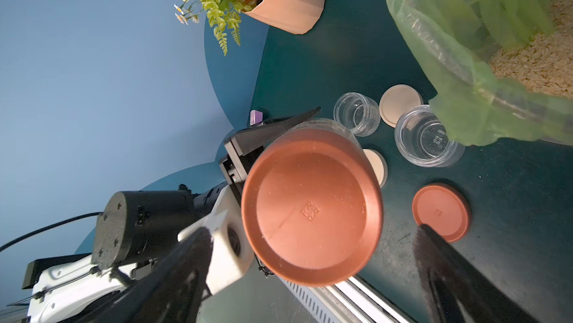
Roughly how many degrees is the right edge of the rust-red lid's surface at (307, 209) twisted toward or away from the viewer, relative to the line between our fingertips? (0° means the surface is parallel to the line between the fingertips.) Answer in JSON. {"direction": "toward", "degrees": 7}
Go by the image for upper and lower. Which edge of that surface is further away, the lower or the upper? the lower edge
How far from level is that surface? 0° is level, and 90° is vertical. 37 degrees
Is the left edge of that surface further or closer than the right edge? further
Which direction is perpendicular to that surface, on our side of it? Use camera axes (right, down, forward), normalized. [-0.22, 0.26, -0.94]
